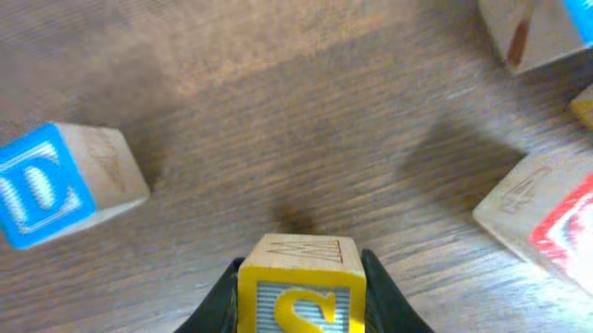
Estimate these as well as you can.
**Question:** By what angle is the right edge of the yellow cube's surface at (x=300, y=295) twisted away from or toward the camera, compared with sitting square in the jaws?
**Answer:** toward by 4°

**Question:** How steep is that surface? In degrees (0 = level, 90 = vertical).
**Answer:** 1°

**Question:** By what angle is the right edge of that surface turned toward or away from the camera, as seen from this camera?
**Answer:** toward by 4°

